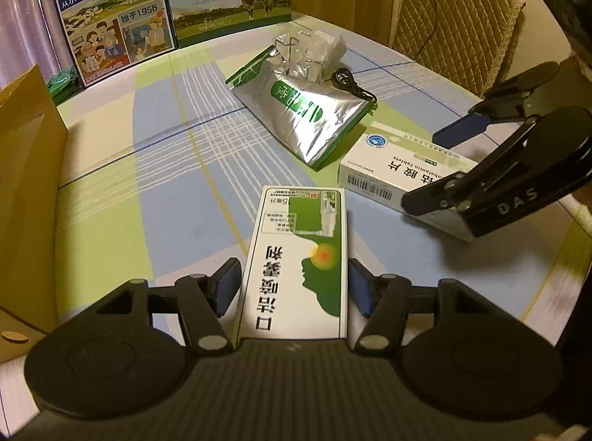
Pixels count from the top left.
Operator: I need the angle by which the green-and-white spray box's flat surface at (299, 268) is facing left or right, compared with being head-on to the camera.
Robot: 1 degree left.
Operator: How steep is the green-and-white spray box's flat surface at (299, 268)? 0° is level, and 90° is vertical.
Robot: 0 degrees.
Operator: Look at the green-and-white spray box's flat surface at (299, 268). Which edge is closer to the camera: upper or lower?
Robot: The lower edge.
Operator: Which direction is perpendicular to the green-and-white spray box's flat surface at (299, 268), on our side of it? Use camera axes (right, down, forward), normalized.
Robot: (-0.03, -0.58, -0.81)
